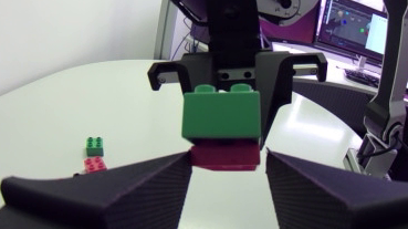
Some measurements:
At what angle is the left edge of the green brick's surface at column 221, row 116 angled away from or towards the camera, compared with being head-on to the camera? Away from the camera by 8 deg.
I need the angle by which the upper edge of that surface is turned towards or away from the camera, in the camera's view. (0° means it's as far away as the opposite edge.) Away from the camera by 5 deg.
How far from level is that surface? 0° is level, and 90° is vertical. 60 deg.
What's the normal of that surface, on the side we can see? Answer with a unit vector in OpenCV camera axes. x=-0.20, y=-0.10, z=-0.97
